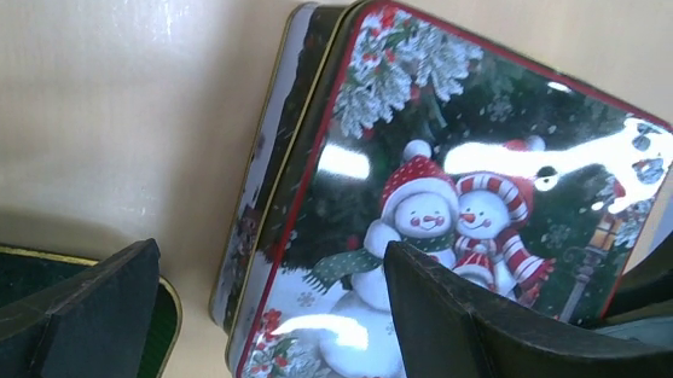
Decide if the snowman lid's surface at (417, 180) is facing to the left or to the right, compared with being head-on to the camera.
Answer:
Right
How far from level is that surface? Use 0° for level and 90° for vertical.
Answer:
23 deg
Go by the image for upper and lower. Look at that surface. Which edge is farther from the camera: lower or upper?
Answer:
Lower
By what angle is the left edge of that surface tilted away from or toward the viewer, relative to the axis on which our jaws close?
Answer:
13 deg toward
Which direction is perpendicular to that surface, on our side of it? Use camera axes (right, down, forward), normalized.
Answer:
(0.32, 0.25, -0.91)
